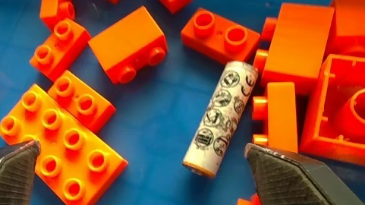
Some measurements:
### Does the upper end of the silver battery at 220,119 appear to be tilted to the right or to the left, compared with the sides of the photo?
right

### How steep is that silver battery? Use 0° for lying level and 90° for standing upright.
2 degrees

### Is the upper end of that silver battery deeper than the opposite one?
yes

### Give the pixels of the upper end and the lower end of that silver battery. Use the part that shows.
244,62 and 197,173

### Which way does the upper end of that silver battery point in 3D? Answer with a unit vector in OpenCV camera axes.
(0.38, -0.85, 0.36)

